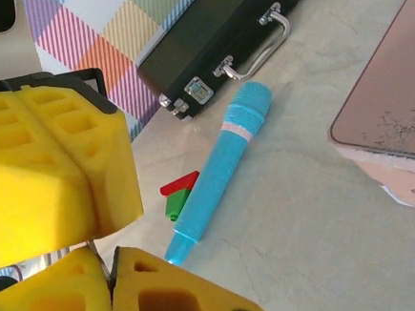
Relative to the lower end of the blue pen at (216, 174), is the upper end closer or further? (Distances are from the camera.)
further
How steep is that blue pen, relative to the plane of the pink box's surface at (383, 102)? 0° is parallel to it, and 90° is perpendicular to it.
3 degrees
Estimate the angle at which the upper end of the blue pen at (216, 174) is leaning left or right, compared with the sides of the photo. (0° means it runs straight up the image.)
right by 26 degrees
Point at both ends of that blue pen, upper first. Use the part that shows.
(261, 84) and (172, 263)
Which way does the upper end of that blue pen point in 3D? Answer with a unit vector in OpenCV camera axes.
(0.43, -0.88, 0.19)
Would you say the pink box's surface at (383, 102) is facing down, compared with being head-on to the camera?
nope
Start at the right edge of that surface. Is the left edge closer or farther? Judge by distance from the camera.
farther
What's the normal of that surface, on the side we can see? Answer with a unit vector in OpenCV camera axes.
(-0.64, -0.51, -0.58)
